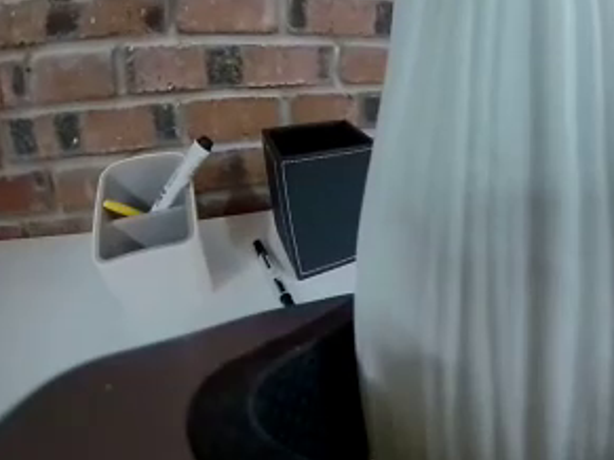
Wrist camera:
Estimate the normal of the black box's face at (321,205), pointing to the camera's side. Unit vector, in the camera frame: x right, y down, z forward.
x=0.25, y=0.51, z=-0.83
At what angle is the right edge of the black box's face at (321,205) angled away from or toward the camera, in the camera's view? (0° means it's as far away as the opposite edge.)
18 degrees away from the camera
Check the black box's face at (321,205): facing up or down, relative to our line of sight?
Down
